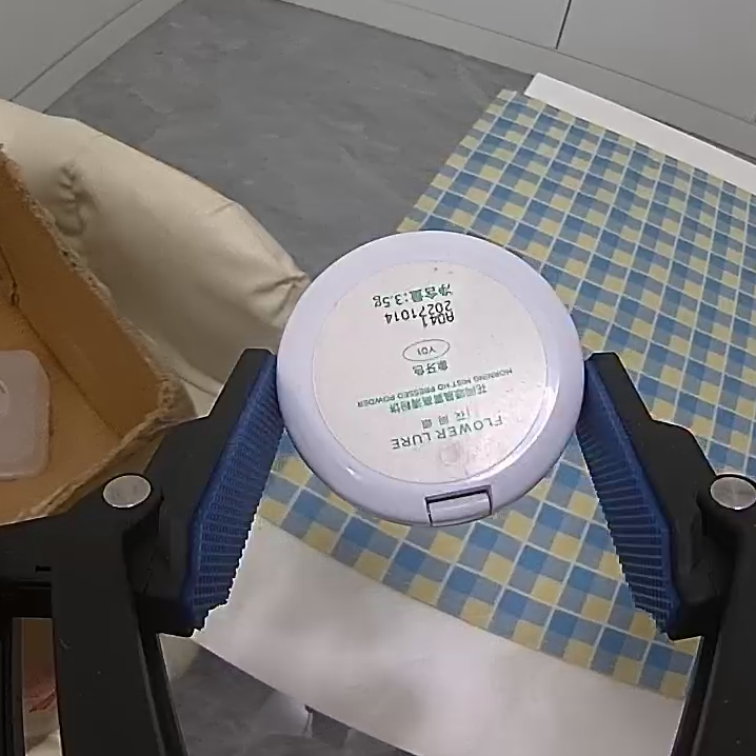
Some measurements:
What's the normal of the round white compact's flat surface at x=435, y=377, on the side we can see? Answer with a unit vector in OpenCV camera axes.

x=-0.09, y=-0.24, z=-0.97

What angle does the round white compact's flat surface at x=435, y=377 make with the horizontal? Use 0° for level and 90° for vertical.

17 degrees

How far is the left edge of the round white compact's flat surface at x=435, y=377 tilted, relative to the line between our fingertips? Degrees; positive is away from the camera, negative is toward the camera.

2

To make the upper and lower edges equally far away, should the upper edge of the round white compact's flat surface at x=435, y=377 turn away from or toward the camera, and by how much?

turn it toward the camera by 14 degrees

